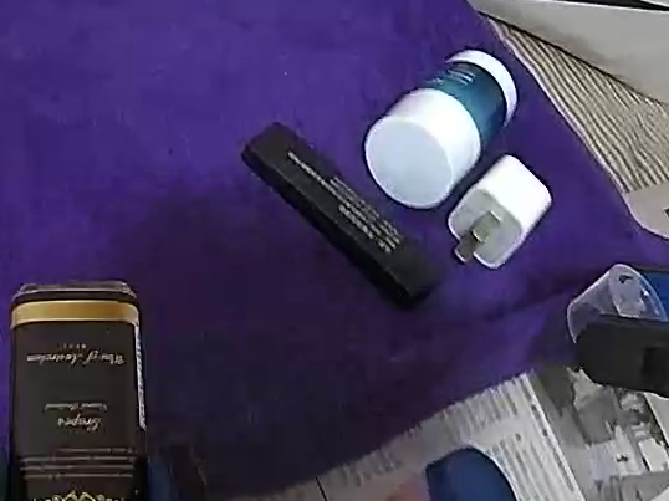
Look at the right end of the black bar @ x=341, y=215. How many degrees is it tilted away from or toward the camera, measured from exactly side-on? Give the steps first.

Ends: right x=425, y=299; left x=255, y=133
Axis, left to right (right, down, forward): (0.71, 0.70, -0.09)
Result: 7° toward the camera

